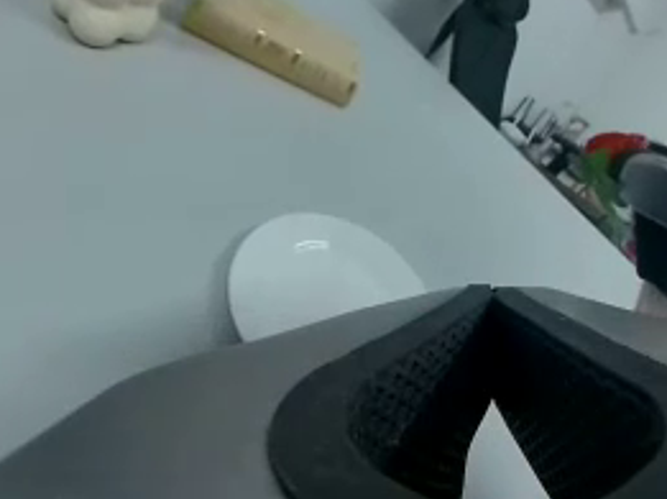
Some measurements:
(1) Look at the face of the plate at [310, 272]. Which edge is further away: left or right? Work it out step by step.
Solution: Normal (right, down, forward): (0.43, -0.55, -0.71)
Result: The right edge
